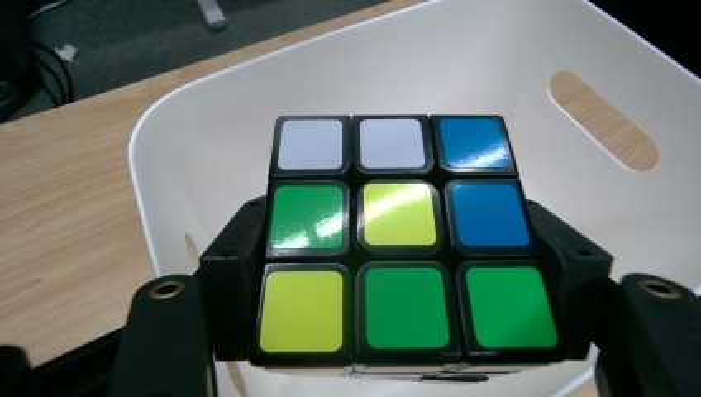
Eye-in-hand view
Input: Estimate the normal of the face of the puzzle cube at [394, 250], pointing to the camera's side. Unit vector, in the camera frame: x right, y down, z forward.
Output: (-0.01, -0.51, -0.86)
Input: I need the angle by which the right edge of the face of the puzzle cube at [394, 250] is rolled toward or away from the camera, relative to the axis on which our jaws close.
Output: 0 degrees
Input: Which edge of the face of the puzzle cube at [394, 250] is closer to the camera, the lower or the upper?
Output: the lower edge
